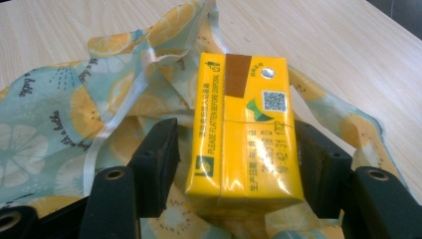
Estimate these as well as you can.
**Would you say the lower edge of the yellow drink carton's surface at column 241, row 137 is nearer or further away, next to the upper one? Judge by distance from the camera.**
nearer

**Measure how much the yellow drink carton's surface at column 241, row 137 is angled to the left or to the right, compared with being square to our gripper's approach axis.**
4 degrees right

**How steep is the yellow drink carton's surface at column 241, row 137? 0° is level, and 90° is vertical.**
6 degrees

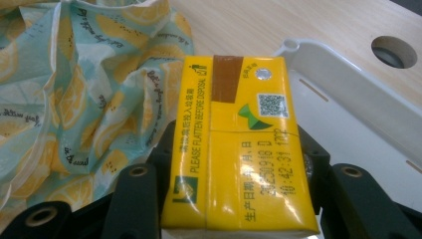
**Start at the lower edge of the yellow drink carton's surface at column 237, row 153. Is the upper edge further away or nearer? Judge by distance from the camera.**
further away

